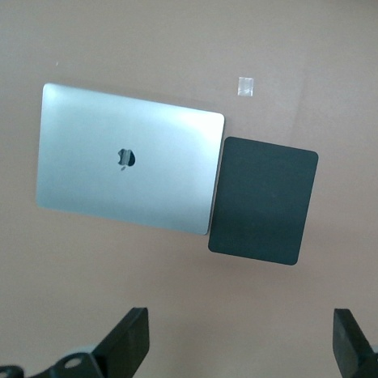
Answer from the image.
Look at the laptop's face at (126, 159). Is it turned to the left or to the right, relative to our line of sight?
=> to the left
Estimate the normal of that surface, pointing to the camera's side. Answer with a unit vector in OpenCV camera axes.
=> x=-0.23, y=0.15, z=-0.96
